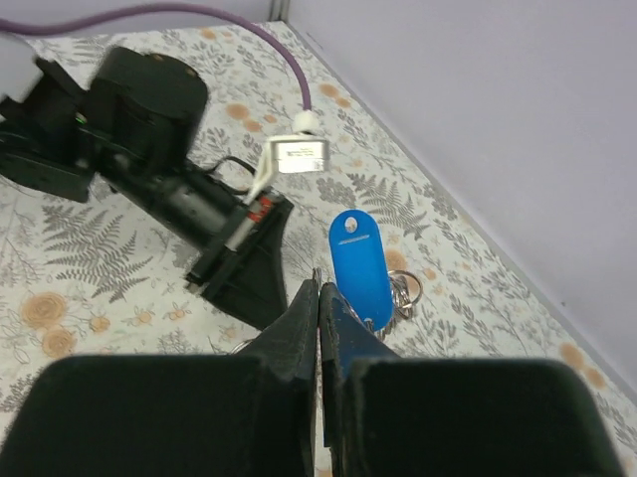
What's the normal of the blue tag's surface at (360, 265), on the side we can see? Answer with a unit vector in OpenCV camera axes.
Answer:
[-0.21, -0.08, -0.97]
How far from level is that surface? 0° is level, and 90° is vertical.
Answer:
41 degrees
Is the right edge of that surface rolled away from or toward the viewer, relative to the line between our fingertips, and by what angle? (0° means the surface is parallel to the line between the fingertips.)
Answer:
11 degrees toward the viewer
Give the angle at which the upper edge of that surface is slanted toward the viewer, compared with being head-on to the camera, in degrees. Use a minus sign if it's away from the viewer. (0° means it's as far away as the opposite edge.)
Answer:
-1
